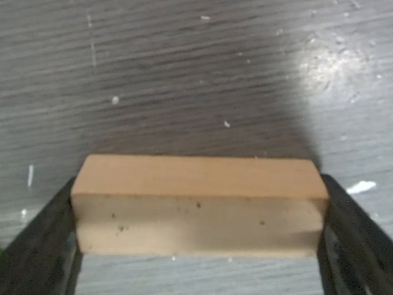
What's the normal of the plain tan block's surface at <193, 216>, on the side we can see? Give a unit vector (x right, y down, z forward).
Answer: x=0.00, y=0.58, z=-0.82
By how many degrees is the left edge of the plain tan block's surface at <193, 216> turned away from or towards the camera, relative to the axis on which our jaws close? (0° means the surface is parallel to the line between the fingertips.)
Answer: 1 degree away.
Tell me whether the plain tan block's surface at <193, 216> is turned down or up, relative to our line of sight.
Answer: Down.
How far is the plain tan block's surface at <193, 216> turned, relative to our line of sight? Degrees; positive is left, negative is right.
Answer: 1
